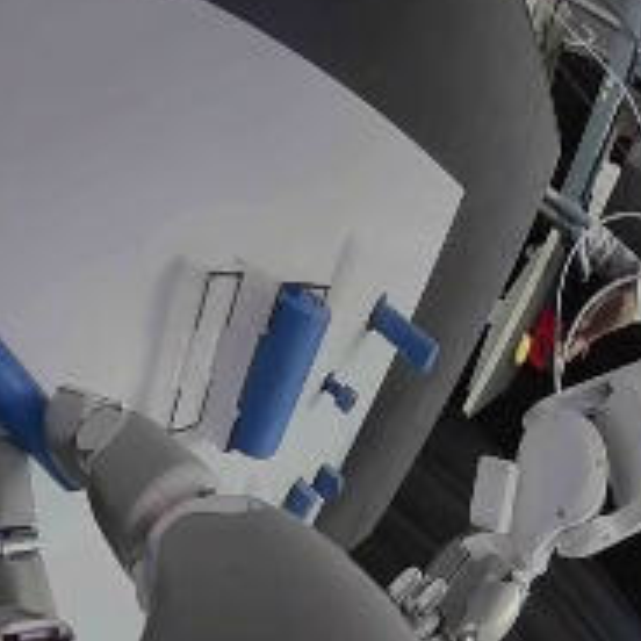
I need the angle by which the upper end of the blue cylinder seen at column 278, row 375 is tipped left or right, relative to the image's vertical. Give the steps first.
Ends: upper column 309, row 291; lower column 247, row 457
Result: 21 degrees right
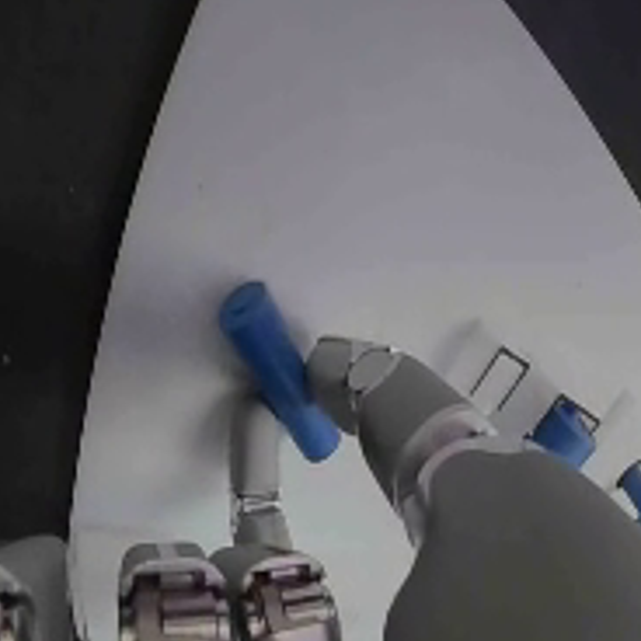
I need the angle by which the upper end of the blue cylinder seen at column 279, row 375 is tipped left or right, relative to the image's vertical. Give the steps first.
Ends: upper column 237, row 290; lower column 321, row 459
Result: 27 degrees left
